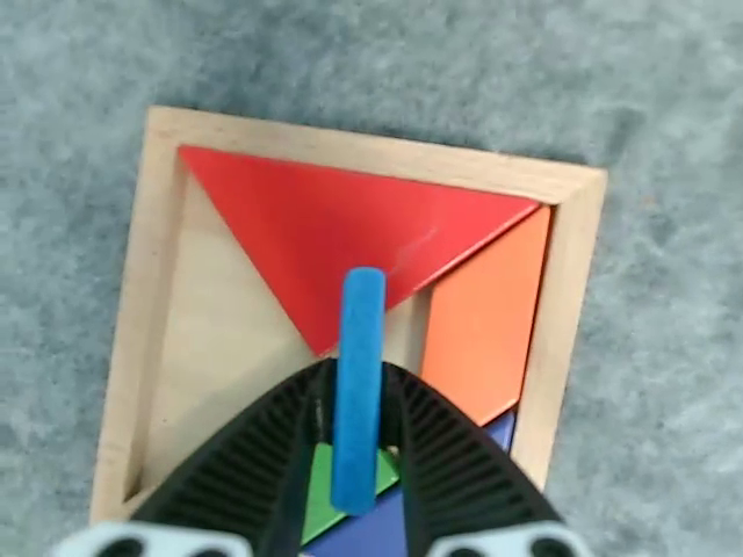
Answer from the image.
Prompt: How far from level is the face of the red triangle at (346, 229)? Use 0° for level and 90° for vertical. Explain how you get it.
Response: Normal (right, down, forward): x=-0.18, y=0.02, z=-0.98
Up: x=-0.18, y=0.03, z=-0.98
Result: 1°

